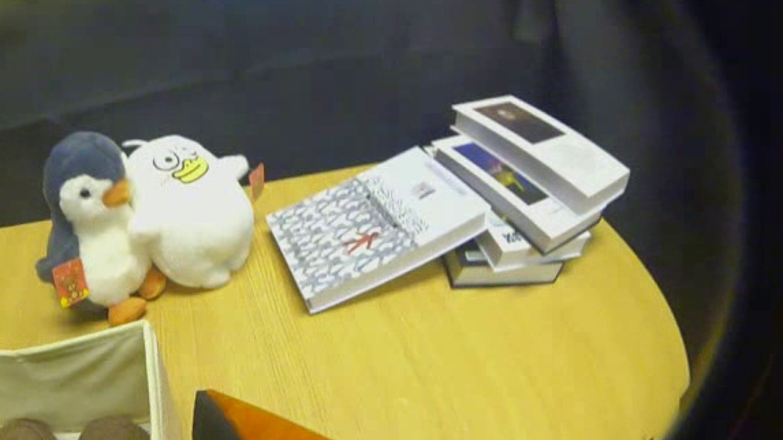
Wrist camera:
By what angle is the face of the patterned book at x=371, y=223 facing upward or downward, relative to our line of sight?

Up by 47°

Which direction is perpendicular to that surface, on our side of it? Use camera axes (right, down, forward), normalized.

(-0.12, -0.73, -0.68)

